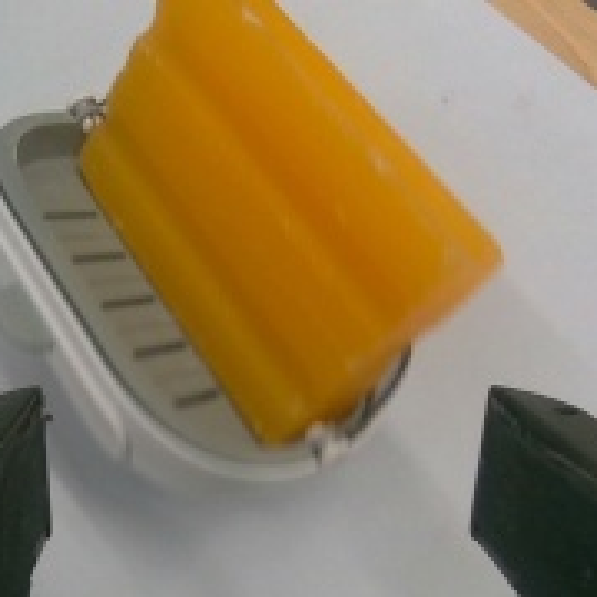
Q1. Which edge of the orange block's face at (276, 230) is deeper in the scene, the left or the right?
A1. Left.

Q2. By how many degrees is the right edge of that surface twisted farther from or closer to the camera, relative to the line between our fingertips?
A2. Closer by 32 deg.

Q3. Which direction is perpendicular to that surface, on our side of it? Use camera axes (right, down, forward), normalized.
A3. [-0.41, 0.02, -0.91]

